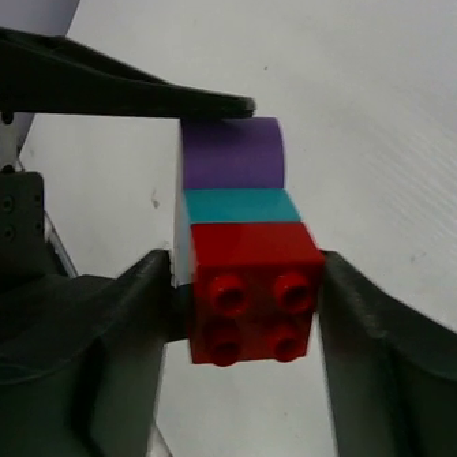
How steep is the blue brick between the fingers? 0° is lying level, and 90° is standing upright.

55°

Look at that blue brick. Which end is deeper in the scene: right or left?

The right end

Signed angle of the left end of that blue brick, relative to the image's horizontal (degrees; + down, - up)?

1

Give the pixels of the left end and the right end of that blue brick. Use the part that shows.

(184, 207) and (299, 204)

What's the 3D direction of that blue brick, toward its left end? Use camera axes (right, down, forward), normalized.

x=-0.99, y=0.03, z=-0.16

